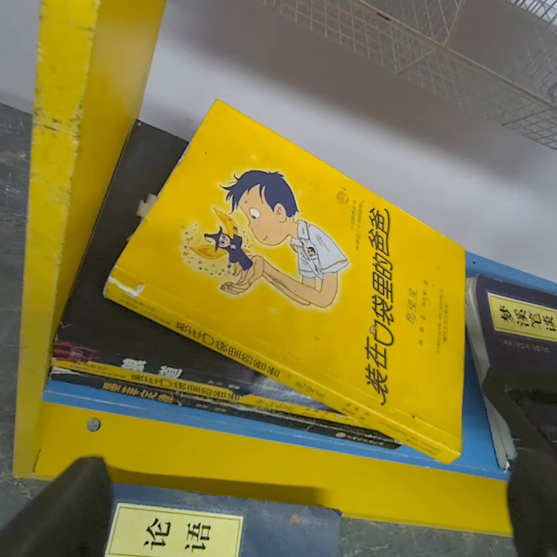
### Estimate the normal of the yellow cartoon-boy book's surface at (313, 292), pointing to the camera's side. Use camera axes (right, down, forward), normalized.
(0.42, -0.44, -0.80)

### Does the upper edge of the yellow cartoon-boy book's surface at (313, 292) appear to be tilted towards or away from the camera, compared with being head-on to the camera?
Away.

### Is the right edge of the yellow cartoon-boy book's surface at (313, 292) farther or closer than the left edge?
Farther.

